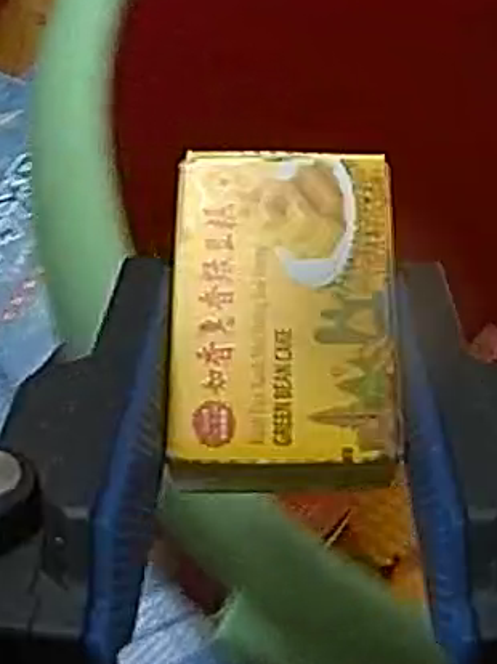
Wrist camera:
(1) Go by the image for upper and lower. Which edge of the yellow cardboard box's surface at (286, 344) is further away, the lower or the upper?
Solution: The upper edge.
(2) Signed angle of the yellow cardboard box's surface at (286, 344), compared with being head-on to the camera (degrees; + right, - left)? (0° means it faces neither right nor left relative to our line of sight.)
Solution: 5
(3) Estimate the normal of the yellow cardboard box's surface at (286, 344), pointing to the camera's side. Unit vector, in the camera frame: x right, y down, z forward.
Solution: [0.04, -0.26, -0.96]
